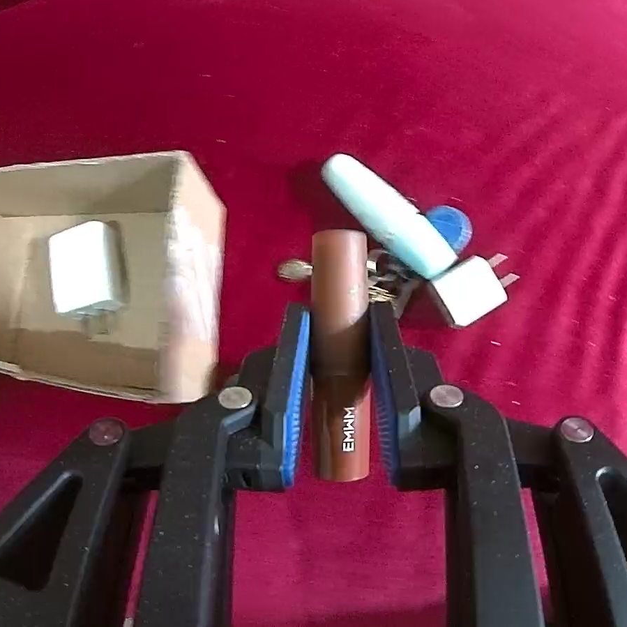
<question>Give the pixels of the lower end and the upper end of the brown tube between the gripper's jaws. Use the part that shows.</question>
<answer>(344, 481) and (338, 230)</answer>
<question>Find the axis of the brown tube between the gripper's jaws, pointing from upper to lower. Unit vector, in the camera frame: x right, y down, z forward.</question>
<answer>(0.03, 0.99, 0.14)</answer>
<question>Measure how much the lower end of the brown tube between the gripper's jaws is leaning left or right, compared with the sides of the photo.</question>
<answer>right by 2 deg</answer>
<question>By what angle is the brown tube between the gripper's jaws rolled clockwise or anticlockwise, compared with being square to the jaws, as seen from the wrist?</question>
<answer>anticlockwise by 2 deg</answer>
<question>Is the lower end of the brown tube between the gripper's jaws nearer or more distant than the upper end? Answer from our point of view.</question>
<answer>more distant</answer>
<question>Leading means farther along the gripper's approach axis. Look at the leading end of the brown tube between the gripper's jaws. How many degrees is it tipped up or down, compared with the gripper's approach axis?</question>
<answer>up by 68 deg</answer>
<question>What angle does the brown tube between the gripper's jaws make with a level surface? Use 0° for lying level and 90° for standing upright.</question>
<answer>15 deg</answer>
